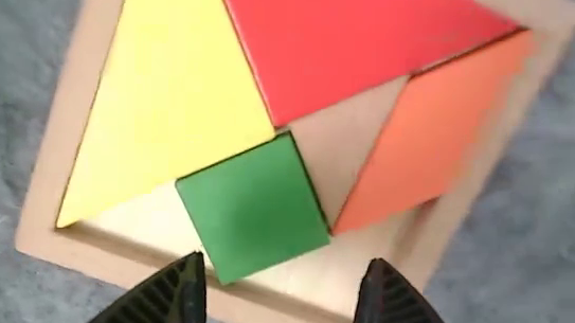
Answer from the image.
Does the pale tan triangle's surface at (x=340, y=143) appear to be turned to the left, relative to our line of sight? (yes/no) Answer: no
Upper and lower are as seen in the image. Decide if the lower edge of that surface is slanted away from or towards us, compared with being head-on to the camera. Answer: away
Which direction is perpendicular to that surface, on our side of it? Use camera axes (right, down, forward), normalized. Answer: [0.08, 0.22, -0.97]
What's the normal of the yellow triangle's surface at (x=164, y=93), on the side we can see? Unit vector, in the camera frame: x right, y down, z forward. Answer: [0.10, 0.22, -0.97]
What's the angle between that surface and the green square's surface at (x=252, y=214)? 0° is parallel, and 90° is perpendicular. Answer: 1 deg
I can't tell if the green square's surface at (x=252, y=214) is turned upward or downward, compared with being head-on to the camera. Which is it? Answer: down
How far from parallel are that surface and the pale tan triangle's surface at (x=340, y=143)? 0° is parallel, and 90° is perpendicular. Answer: 1 deg
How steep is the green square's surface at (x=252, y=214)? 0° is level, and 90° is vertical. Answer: 1 deg
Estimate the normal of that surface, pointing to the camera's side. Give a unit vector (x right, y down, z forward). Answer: [0.09, 0.23, -0.97]
